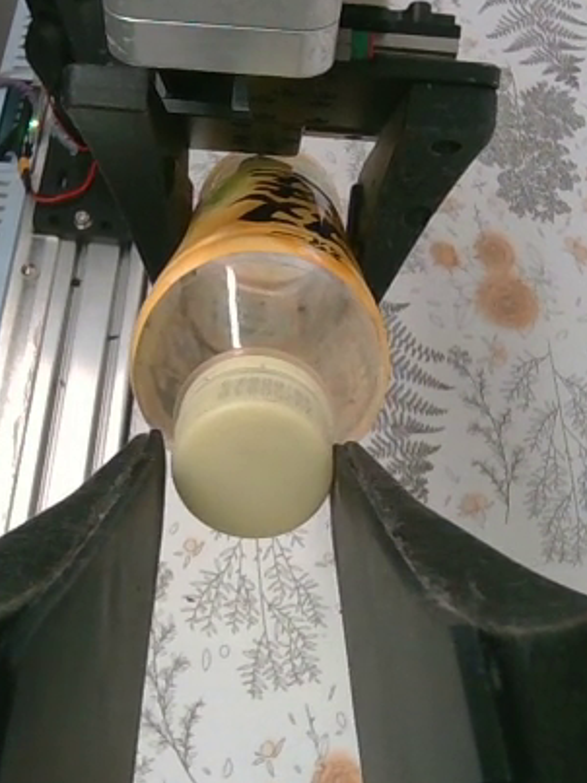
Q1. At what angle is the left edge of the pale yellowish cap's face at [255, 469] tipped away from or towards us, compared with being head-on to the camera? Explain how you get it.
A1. Normal (right, down, forward): [0.05, 0.43, -0.90]
Result: 0 degrees.

